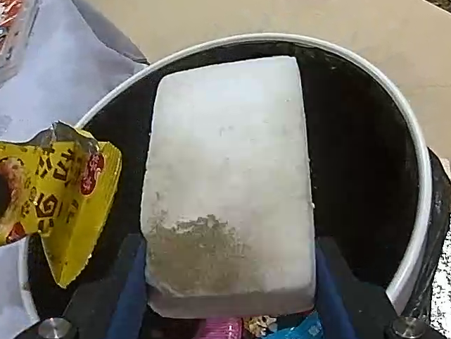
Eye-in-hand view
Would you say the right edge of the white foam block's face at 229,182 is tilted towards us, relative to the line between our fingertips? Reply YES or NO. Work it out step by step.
Normal (right, down, forward): x=-0.23, y=-0.51, z=-0.83
Line between the fingertips: x=1.00, y=0.00, z=0.00
Result: YES

